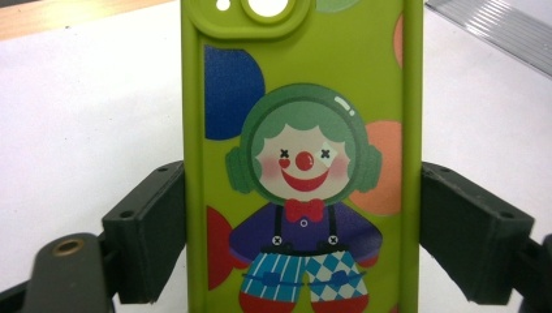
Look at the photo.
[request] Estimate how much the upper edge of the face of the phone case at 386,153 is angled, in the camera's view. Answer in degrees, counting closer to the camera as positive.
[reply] 7
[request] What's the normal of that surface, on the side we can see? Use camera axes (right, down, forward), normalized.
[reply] (0.02, 0.13, -0.99)
